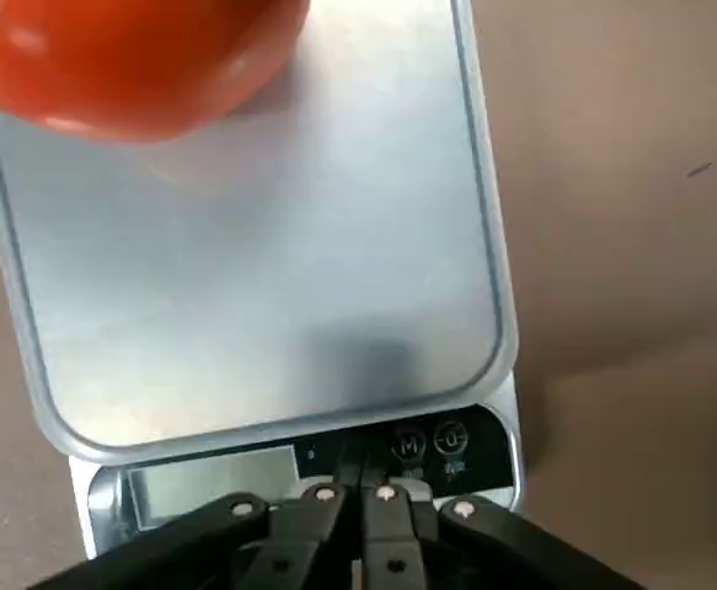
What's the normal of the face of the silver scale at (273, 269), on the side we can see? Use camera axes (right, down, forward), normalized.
[-0.01, 0.04, -1.00]

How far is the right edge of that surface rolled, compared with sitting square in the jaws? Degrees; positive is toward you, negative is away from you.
-5

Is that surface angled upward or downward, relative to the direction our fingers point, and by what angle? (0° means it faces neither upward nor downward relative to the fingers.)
4° up

